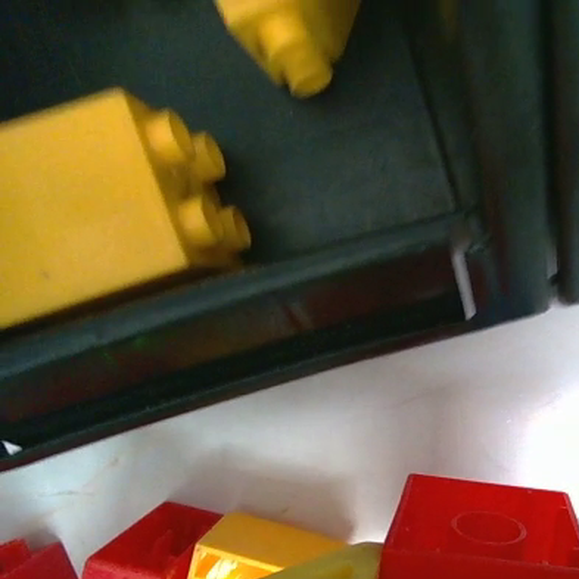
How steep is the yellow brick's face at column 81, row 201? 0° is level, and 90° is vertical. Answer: 3°
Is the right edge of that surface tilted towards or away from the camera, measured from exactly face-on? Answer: towards
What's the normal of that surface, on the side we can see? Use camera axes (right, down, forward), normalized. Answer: x=-0.24, y=-0.01, z=-0.97
